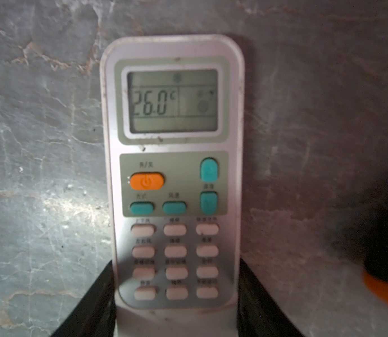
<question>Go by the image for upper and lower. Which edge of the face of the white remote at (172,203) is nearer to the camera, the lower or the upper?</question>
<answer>Upper</answer>
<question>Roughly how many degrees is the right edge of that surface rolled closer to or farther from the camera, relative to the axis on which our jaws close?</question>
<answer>Closer by 1 degree</answer>
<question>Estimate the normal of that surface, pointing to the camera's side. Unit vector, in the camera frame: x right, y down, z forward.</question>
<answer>x=0.10, y=0.13, z=-0.99</answer>
